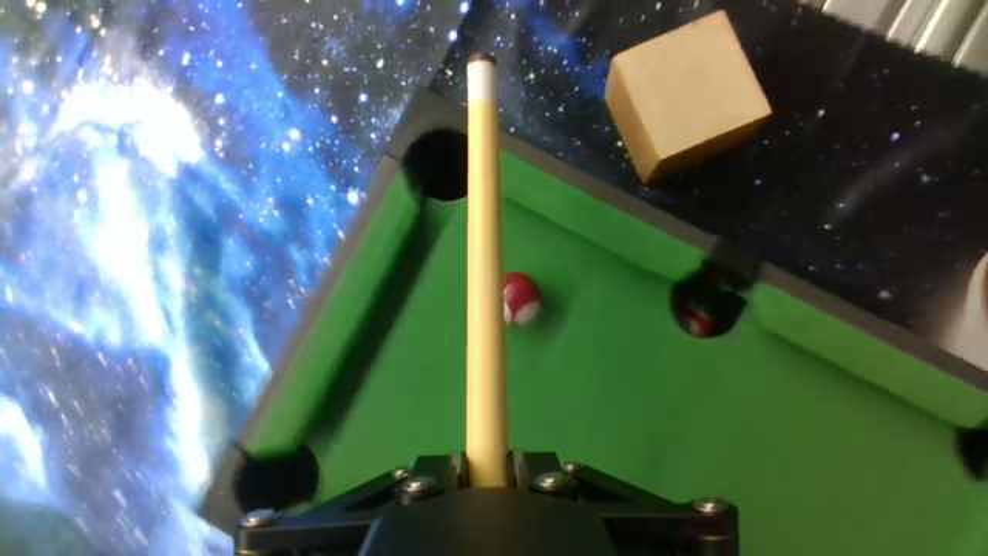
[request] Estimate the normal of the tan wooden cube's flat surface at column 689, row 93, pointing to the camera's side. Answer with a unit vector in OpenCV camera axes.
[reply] (-0.07, -0.09, -0.99)
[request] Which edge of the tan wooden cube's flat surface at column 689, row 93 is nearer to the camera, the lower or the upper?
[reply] Lower.
